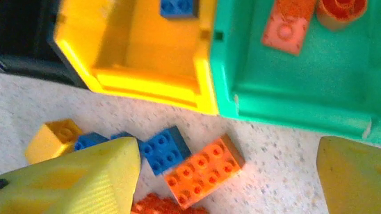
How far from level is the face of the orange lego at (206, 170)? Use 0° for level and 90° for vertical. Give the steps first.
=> Normal (right, down, forward): [-0.37, 0.07, -0.93]
Up: [-0.37, 0.12, -0.92]
Result: 3°
